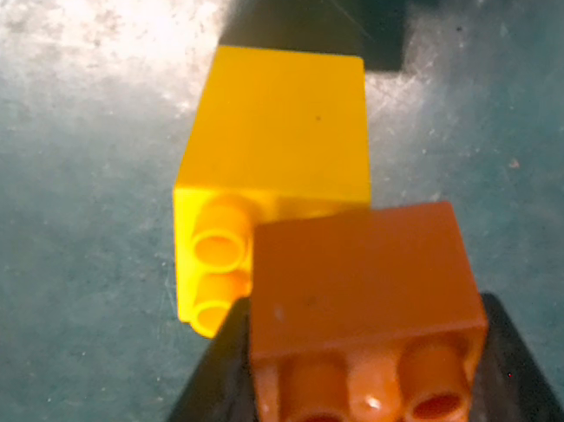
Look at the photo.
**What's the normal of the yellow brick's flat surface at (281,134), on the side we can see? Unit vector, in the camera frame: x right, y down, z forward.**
[0.04, -0.65, -0.76]

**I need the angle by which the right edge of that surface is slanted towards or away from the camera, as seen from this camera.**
4 degrees away.

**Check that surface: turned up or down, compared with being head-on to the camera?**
Up.

